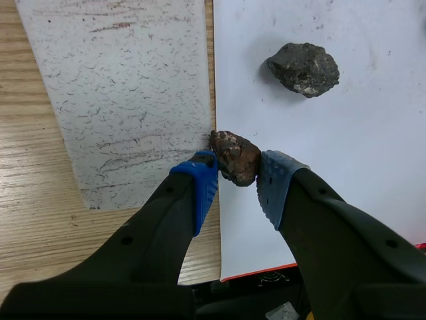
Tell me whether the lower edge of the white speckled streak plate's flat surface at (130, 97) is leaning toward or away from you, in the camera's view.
away
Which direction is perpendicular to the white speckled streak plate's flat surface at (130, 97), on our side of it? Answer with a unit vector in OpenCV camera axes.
[0.17, 0.43, -0.89]
